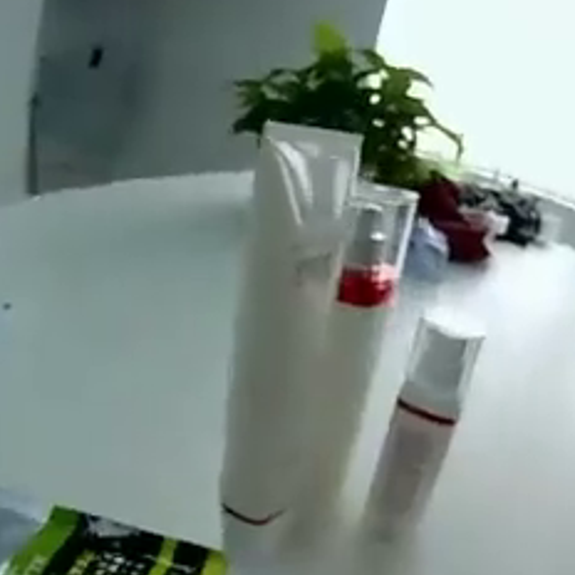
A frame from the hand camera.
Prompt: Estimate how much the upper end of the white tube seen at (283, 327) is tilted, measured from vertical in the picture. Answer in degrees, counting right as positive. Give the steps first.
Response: Ends: upper (318, 129); lower (255, 529)
Result: 9

